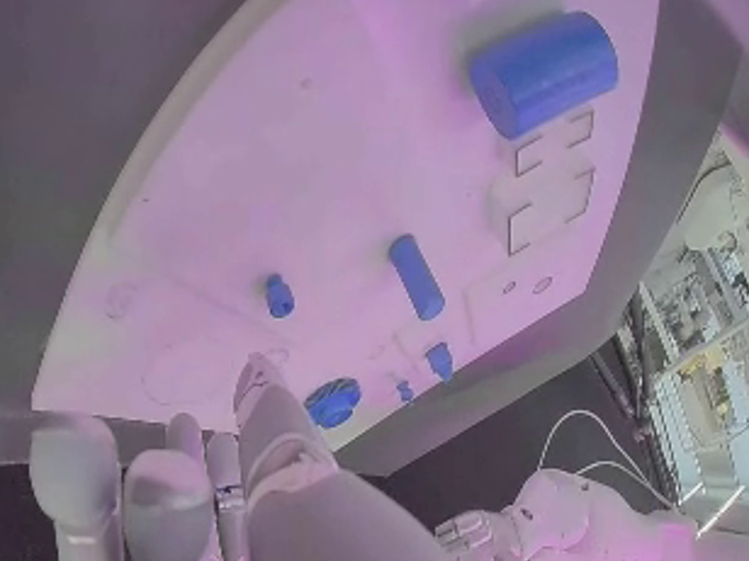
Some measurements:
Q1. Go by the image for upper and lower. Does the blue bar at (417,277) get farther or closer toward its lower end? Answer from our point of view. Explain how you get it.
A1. Ends: lower (436,316); upper (397,240)
Axis, upper to lower (right, down, forward): [0.42, 0.73, -0.54]
Result: Closer

